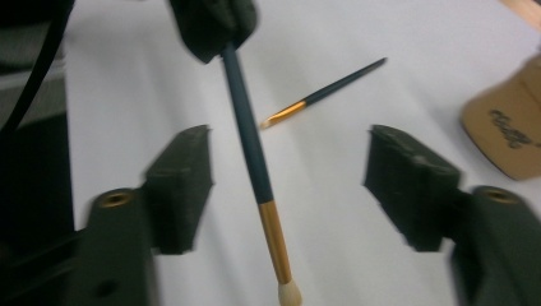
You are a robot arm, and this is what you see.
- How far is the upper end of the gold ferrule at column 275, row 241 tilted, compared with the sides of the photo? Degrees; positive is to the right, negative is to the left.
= -14
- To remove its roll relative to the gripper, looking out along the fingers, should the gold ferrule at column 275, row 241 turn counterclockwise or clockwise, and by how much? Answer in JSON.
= {"turn": "CW", "degrees": 14}
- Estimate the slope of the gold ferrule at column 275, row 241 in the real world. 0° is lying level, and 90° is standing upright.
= 38 degrees
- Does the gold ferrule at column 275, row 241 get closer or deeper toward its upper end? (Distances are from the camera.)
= Closer
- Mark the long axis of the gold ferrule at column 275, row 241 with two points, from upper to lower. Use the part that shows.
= column 265, row 202 and column 286, row 283
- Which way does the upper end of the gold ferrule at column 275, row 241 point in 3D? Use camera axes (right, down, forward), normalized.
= x=-0.23, y=-0.96, z=-0.17
